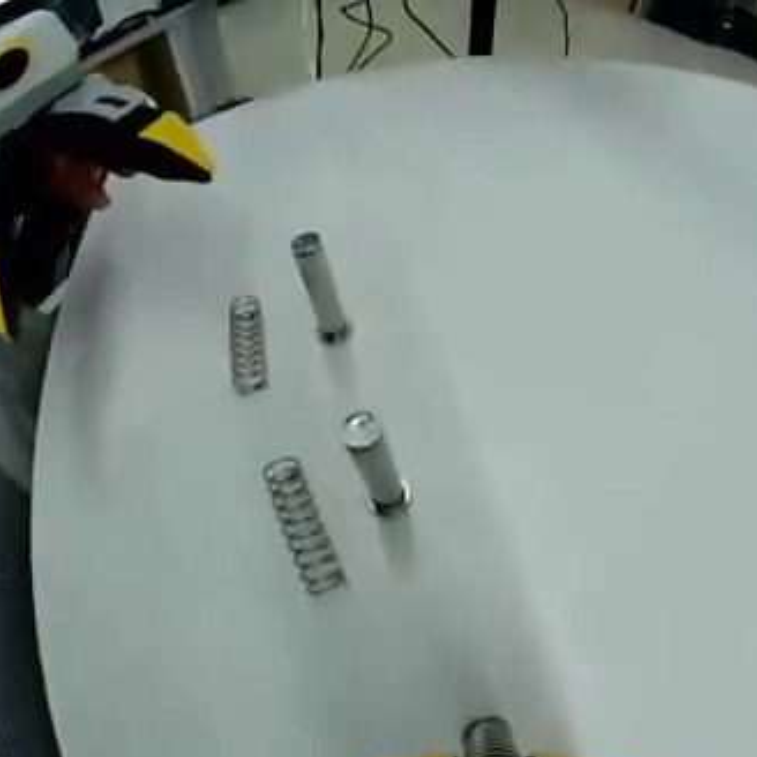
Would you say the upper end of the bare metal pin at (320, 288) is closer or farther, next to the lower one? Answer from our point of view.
closer
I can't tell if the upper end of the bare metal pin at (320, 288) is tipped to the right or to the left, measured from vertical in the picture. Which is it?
to the left
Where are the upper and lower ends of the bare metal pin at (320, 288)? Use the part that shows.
(303, 233) and (339, 343)
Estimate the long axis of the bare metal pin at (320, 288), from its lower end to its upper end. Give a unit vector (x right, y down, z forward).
(-0.14, -0.53, -0.84)
